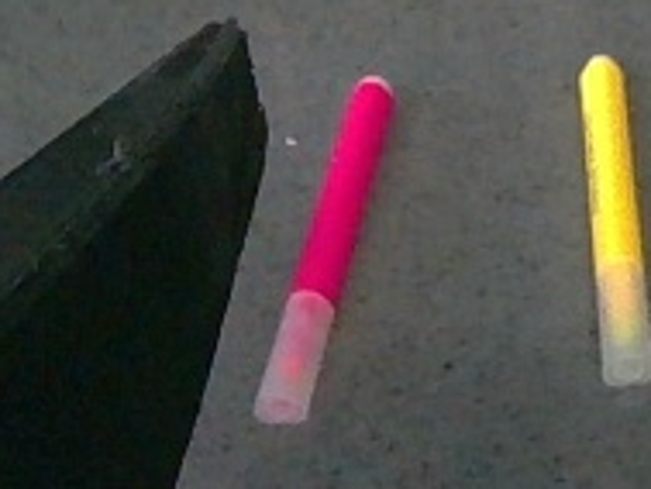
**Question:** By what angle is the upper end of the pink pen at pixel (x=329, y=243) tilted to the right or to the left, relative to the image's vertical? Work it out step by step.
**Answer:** Ends: upper (x=378, y=77); lower (x=276, y=424)
Result: Right by 16 degrees

